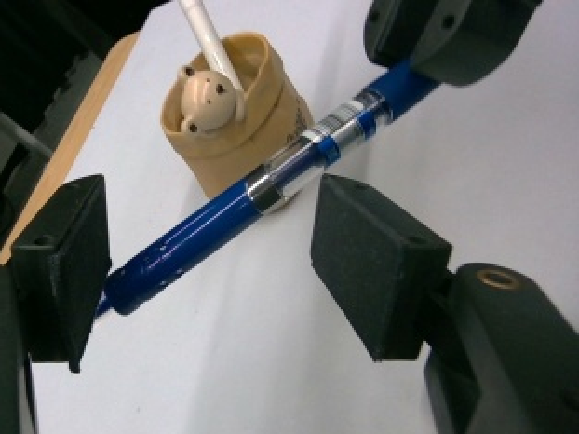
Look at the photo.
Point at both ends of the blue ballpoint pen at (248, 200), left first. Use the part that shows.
(93, 311) and (429, 70)
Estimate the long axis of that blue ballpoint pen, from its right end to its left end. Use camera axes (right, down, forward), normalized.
x=-0.80, y=0.58, z=-0.16
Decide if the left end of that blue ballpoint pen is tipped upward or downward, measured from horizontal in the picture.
Downward.
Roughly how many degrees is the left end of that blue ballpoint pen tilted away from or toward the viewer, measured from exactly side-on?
Toward the viewer by 8 degrees.
